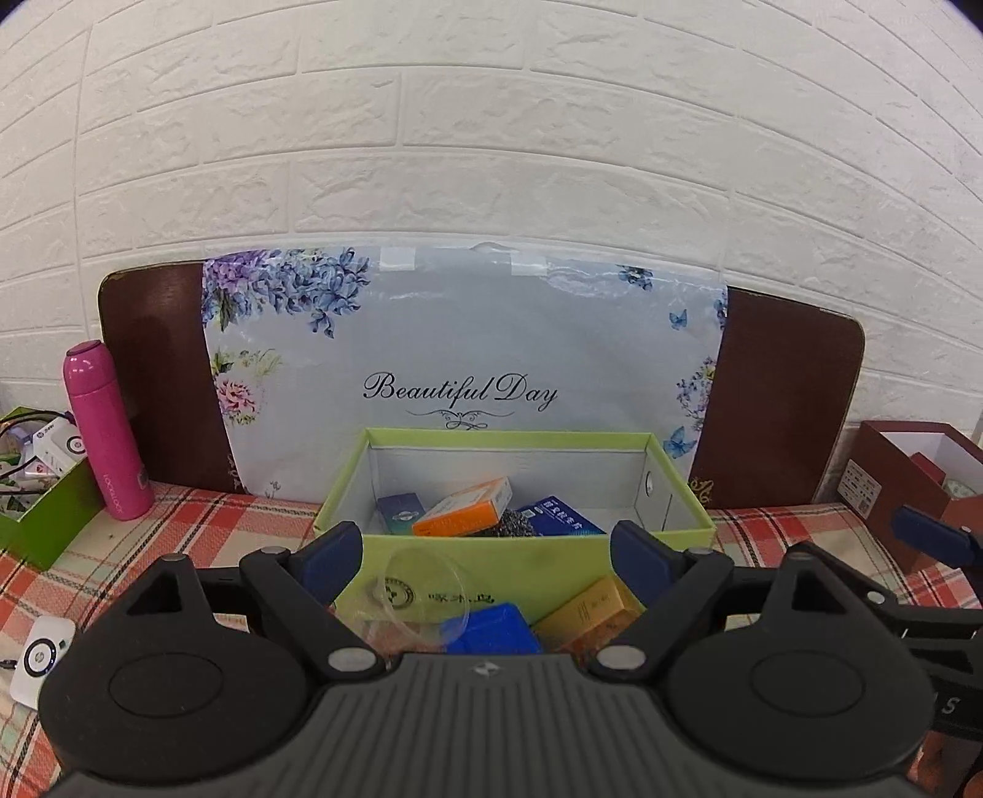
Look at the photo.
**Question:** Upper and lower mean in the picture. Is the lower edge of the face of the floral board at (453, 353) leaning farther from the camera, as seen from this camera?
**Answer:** Yes

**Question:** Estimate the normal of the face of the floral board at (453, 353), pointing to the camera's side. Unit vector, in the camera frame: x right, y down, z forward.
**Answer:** [0.03, 0.41, -0.91]

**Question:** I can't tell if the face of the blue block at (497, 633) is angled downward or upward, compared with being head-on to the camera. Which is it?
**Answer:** Upward

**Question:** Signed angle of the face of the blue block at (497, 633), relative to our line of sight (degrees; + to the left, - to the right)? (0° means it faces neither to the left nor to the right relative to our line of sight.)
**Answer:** -4

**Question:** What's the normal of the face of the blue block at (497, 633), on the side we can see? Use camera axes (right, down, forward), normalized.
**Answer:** [0.04, -0.88, -0.47]

